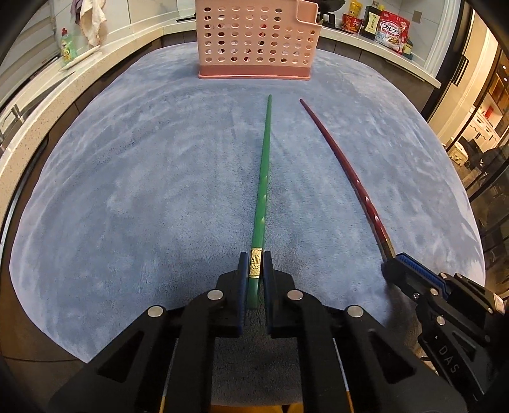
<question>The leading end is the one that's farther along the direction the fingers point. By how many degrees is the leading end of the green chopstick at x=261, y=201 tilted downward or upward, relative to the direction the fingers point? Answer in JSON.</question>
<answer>{"direction": "up", "degrees": 45}</answer>
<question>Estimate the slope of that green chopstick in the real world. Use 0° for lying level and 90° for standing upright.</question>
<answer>0 degrees</answer>
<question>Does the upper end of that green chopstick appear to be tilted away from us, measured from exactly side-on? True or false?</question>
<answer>true</answer>
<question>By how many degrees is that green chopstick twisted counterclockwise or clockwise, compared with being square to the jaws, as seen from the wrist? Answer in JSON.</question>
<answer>{"direction": "CW", "degrees": 7}</answer>
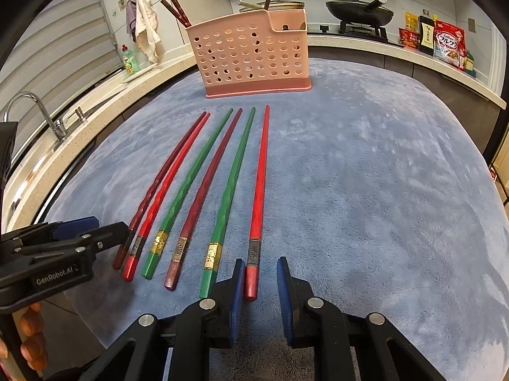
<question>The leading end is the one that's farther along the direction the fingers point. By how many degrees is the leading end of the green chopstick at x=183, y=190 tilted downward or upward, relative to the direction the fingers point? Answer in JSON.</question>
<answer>{"direction": "up", "degrees": 42}</answer>
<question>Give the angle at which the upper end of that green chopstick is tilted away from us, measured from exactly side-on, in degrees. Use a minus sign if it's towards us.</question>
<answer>41</answer>
